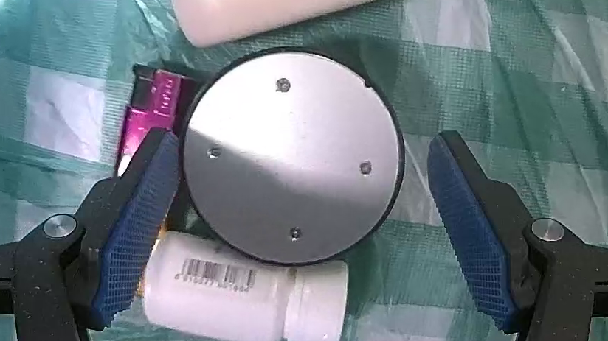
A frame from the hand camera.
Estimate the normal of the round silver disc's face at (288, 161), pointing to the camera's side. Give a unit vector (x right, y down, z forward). (-0.06, 0.15, -0.99)
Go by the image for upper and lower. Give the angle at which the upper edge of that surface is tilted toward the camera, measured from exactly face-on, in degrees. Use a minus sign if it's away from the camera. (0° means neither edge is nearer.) 8
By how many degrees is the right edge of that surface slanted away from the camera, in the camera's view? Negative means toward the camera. -5
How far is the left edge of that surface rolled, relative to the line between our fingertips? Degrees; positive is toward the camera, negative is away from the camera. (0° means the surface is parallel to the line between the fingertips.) -4
